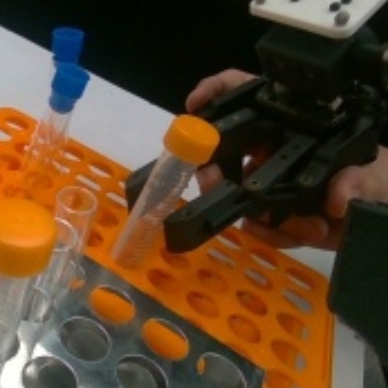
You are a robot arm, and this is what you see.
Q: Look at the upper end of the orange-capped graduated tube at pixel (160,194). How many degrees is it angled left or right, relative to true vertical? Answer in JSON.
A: {"direction": "right", "degrees": 2}
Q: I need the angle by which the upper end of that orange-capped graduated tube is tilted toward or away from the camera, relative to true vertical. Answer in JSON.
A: {"direction": "toward", "degrees": 7}
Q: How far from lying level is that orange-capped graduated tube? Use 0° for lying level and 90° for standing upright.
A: 83°
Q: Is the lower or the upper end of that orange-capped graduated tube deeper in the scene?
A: Lower
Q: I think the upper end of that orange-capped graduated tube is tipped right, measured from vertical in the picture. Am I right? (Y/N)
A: Y
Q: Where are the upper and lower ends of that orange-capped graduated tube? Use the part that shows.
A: (202,119) and (121,265)
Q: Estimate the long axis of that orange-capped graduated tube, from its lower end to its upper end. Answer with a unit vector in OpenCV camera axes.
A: (0.42, -0.71, -0.57)
